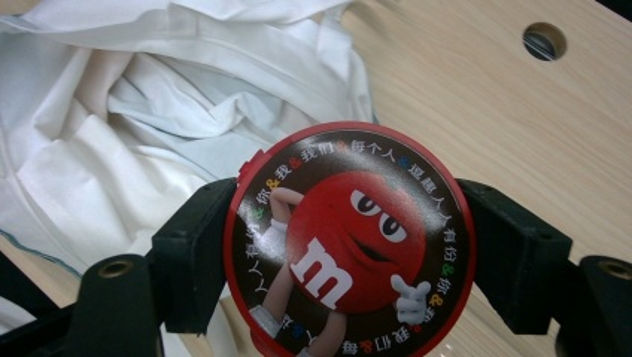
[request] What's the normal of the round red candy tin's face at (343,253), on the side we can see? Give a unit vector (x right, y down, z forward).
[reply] x=0.02, y=-0.04, z=-1.00
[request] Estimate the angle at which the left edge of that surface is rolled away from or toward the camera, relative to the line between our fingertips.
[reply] toward the camera by 1 deg
